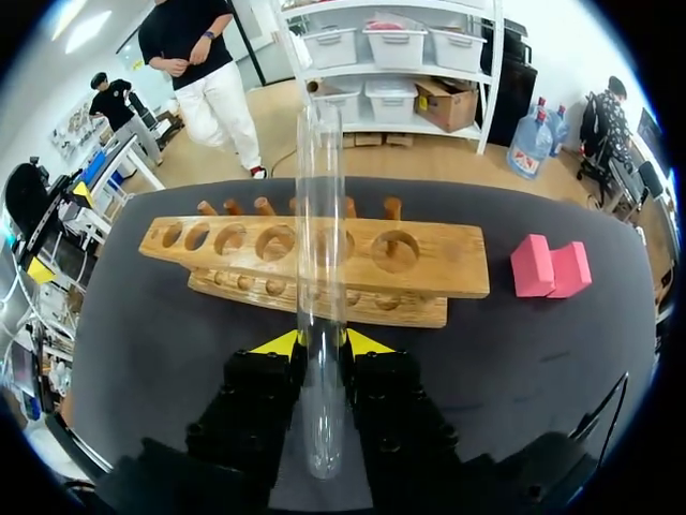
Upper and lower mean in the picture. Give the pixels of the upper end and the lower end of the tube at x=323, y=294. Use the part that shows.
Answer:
x=320, y=104 and x=329, y=479
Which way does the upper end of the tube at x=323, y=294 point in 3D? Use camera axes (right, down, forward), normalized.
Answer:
(-0.03, -0.99, 0.11)
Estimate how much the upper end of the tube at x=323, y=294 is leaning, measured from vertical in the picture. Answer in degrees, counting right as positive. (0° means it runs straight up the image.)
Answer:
-1
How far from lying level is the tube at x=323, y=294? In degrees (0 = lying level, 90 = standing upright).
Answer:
21 degrees
